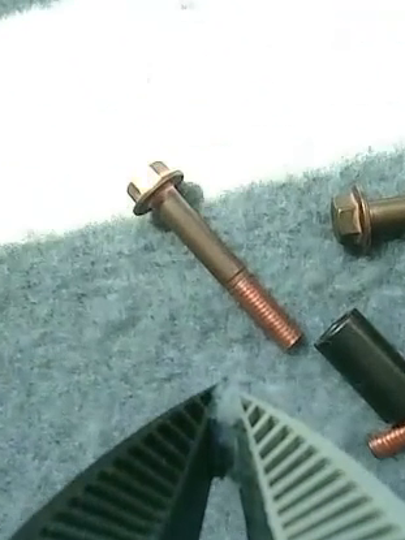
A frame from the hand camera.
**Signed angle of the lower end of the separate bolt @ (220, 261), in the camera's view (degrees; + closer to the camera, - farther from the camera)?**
7

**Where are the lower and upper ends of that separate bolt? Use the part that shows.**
(297, 346) and (139, 173)

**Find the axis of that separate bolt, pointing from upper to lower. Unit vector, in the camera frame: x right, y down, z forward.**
[0.67, 0.73, -0.12]

